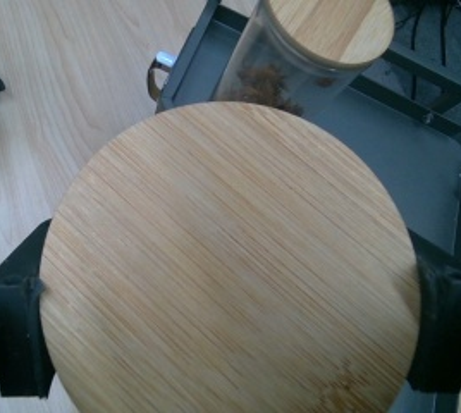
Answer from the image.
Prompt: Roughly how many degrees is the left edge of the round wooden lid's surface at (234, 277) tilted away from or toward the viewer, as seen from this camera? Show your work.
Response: Normal (right, down, forward): (0.14, -0.12, -0.98)
Result: 9 degrees toward

